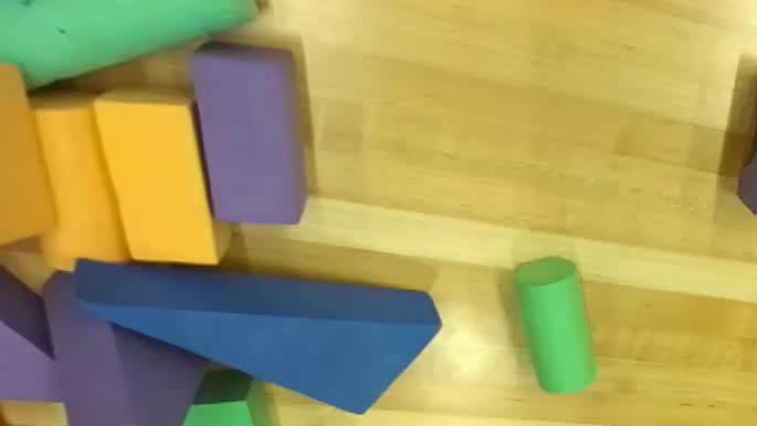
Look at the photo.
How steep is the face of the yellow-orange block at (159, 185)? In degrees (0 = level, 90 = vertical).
1 deg
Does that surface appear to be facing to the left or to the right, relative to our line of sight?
to the left
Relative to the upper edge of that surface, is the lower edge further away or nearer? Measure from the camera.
further away
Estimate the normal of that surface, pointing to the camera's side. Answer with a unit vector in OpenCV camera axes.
x=-0.08, y=0.32, z=-0.94
